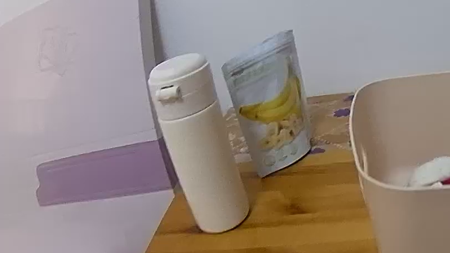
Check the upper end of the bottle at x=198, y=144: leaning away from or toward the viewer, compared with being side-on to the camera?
toward the viewer

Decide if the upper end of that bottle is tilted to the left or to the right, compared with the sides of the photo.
to the left

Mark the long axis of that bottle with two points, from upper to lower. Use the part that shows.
x=171, y=58 and x=232, y=229

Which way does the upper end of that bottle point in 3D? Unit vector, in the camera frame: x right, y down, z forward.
x=-0.29, y=-0.87, z=-0.41

